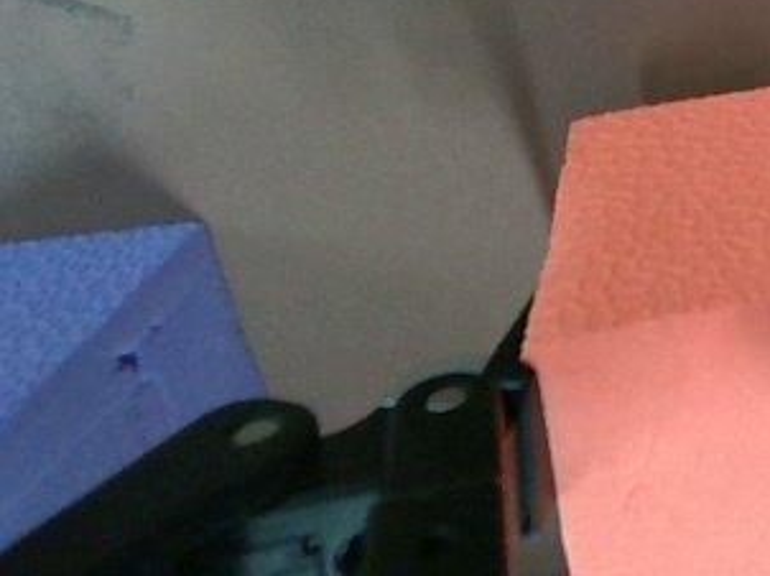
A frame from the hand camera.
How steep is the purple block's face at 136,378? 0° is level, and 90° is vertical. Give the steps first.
Normal (right, down, forward): x=0.89, y=-0.10, z=-0.44
Up: x=-0.33, y=0.57, z=-0.75
Result: 89 deg.

